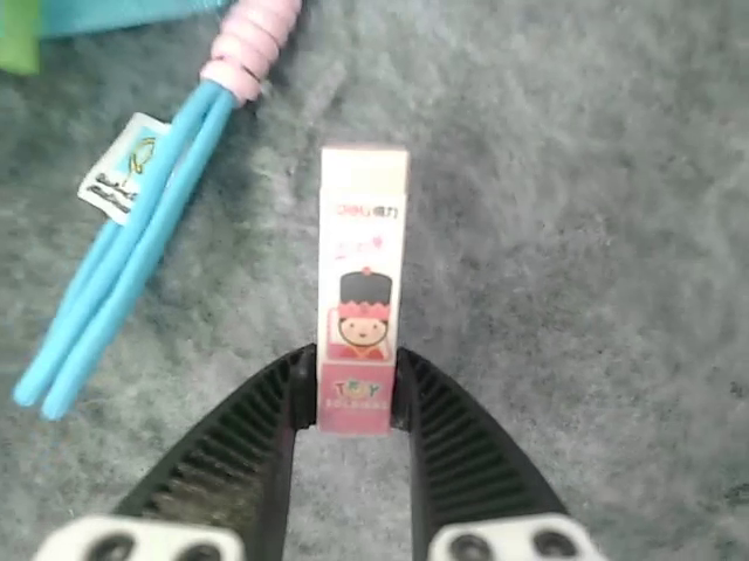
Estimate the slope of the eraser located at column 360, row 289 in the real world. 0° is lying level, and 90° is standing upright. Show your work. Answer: Ends: upper column 364, row 145; lower column 355, row 435
Axis, lower to upper (right, down, forward): x=0.04, y=-0.95, z=-0.31
Up: x=-0.02, y=0.12, z=-0.99
Result: 11 degrees.
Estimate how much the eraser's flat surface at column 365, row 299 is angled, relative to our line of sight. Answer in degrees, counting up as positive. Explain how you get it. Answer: Normal (right, down, forward): x=-0.02, y=0.31, z=-0.95
Result: -20
